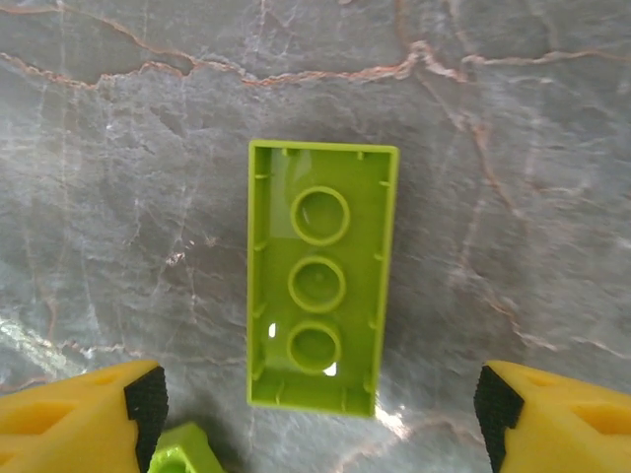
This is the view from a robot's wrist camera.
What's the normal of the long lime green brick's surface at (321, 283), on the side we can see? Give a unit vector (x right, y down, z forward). x=-0.12, y=0.20, z=-0.97
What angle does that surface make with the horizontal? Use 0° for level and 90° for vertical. 0°
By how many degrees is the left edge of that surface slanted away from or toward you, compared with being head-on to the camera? 6° away from me
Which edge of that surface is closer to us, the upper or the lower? the upper edge
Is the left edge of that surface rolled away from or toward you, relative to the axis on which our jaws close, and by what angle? 6° away from me
